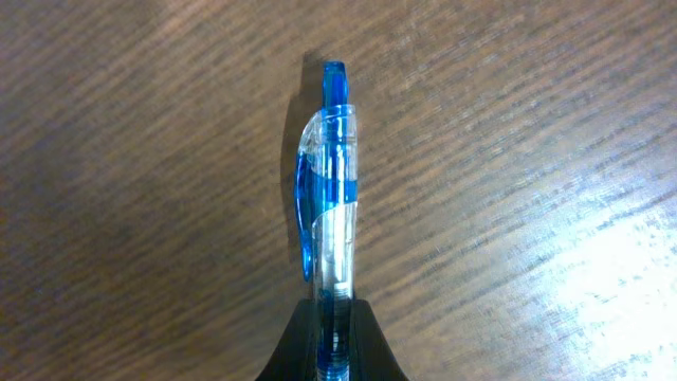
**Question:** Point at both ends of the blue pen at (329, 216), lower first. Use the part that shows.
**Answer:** (331, 380) and (327, 61)

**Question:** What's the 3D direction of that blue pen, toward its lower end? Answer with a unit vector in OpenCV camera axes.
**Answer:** x=0.01, y=1.00, z=0.08

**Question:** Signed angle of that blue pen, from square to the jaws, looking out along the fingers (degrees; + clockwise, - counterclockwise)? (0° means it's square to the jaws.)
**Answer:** -1

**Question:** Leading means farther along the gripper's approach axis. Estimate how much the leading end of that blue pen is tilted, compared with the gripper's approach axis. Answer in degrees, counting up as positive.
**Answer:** 70

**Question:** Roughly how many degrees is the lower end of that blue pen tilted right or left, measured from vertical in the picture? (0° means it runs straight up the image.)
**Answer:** 1° right

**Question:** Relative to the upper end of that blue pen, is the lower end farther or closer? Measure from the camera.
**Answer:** farther

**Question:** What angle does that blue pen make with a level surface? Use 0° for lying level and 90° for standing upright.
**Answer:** 5°

